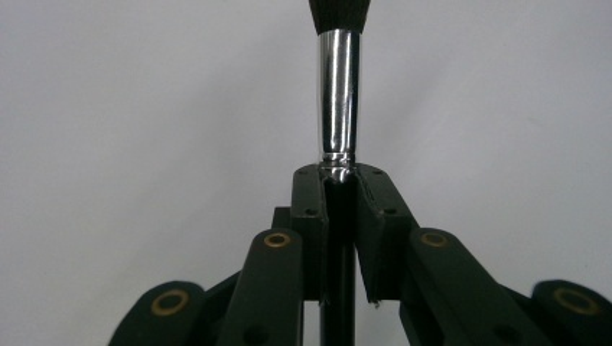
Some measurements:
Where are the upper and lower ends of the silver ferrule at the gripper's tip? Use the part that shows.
<340, 29> and <337, 166>
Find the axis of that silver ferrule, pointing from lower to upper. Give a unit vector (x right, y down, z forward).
[0.01, -0.99, -0.16]
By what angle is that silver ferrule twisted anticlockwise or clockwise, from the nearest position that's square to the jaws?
0 degrees
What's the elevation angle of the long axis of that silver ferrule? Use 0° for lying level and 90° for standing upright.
28 degrees
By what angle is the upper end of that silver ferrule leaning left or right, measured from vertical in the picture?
1 degree right
